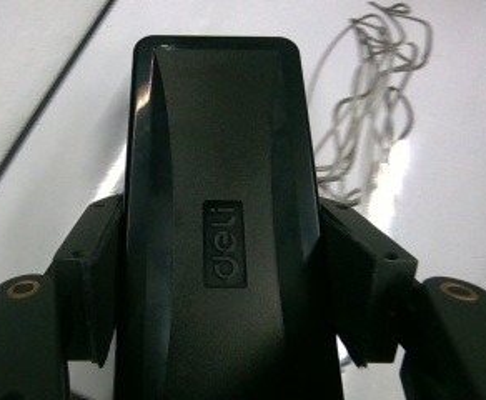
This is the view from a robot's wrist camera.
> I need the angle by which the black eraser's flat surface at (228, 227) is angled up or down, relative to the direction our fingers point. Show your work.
Normal (right, down, forward): (0.17, -0.32, -0.93)
Fingers: (-0.15, -0.30, 0.94)
Result: Up by 36°.
